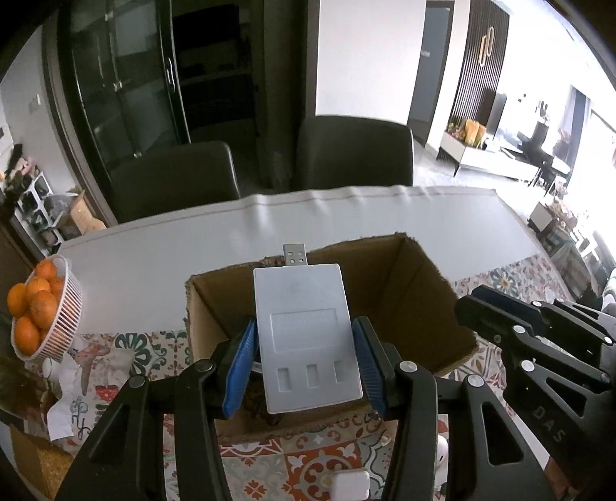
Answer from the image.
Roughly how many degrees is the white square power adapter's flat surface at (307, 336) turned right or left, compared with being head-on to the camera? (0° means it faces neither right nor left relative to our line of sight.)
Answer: 11° right.
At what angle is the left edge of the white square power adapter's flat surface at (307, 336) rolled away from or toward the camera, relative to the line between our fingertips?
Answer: 9° toward the camera.
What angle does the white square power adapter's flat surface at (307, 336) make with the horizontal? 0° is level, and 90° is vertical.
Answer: 16°.
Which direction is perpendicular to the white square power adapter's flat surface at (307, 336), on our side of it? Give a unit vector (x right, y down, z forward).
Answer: (0.19, -0.44, -0.88)
